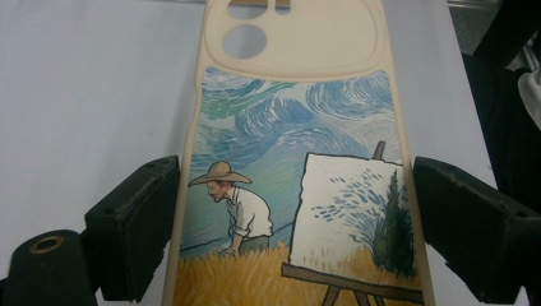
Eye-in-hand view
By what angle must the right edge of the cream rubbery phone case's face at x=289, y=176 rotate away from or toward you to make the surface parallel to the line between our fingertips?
0°.
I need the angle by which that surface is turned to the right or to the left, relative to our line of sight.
To the right by 4°.
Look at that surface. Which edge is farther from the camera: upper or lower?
The upper edge.
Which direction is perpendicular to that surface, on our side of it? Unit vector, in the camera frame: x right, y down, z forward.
[0.01, -0.37, -0.93]
